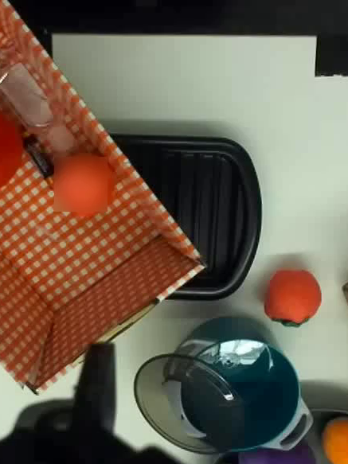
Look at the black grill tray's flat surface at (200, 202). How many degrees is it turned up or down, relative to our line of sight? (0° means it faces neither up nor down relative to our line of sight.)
8° down
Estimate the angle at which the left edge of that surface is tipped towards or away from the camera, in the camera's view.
3° towards
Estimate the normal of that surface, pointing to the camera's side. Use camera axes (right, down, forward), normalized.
[0.02, 0.19, -0.98]
